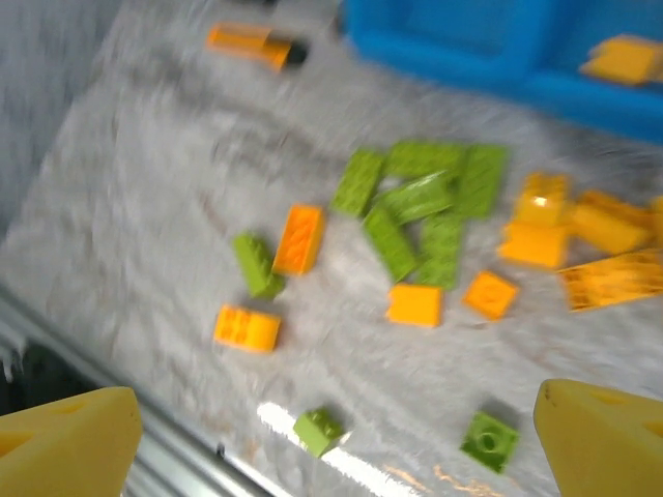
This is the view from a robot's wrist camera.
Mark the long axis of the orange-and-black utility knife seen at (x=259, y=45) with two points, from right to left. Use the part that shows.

(x=307, y=57) and (x=208, y=31)

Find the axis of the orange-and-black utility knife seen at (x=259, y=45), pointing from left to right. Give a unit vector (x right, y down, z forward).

x=0.77, y=0.42, z=-0.48

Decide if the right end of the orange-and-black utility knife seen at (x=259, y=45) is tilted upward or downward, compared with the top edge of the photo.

downward

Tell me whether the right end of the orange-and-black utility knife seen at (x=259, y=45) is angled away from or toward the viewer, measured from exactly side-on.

toward the viewer

